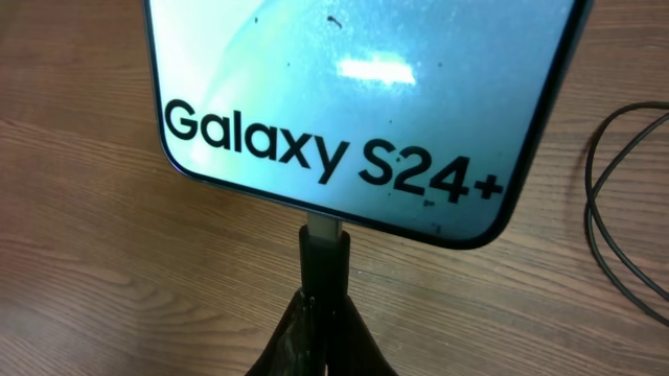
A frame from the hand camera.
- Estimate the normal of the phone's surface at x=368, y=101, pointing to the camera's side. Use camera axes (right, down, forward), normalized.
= x=-0.26, y=0.37, z=-0.89
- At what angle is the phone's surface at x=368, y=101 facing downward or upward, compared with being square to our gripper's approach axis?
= 2° upward.
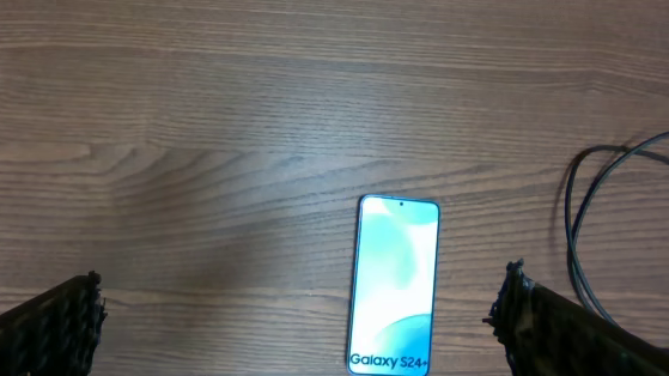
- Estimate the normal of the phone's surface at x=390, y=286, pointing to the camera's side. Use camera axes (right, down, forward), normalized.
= x=0.20, y=-0.01, z=-0.98
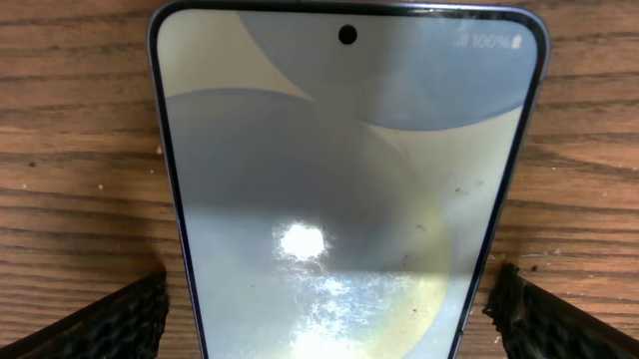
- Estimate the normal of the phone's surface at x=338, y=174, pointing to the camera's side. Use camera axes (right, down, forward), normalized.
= x=-0.01, y=0.42, z=-0.91
